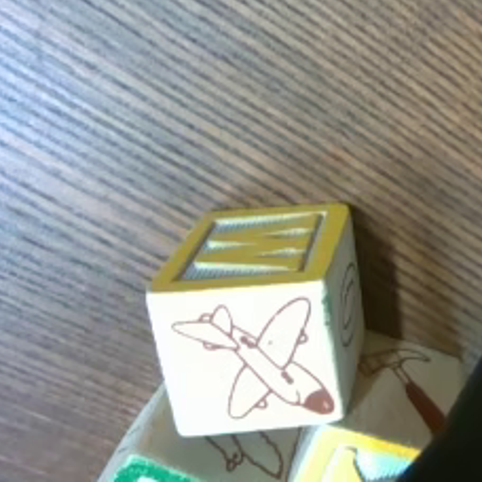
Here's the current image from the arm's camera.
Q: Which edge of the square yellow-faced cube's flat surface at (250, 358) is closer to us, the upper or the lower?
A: the upper edge
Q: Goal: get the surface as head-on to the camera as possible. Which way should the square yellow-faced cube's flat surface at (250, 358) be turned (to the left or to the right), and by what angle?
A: turn it 16 degrees to the right
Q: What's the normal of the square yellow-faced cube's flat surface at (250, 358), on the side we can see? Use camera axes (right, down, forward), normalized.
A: (-0.25, 0.47, -0.84)
